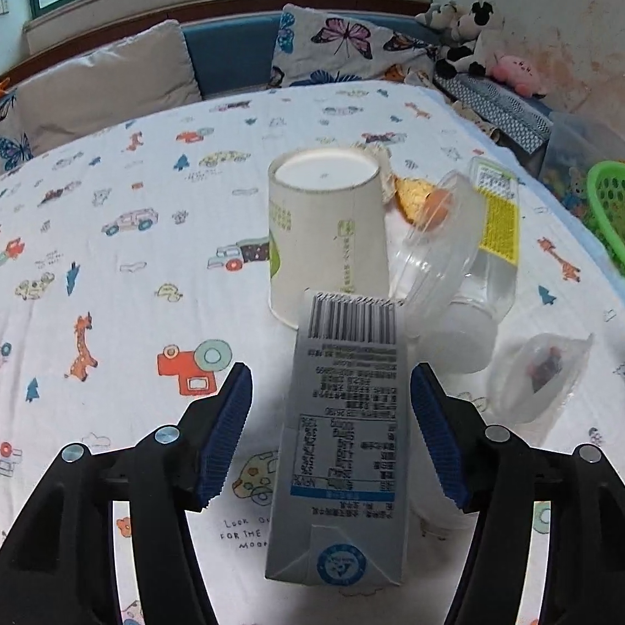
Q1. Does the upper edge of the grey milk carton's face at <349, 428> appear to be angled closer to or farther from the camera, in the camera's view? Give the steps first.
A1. Normal (right, down, forward): x=-0.01, y=-0.51, z=-0.86
Result: Farther

